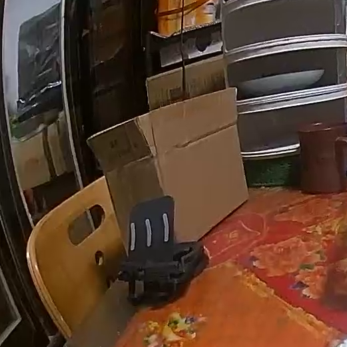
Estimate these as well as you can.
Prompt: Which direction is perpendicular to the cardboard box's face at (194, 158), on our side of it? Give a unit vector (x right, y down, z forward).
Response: (0.75, -0.10, -0.66)

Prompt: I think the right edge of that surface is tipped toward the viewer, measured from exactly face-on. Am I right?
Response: no

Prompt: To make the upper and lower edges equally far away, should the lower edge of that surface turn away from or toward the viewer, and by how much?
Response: turn it away from the viewer by 10 degrees

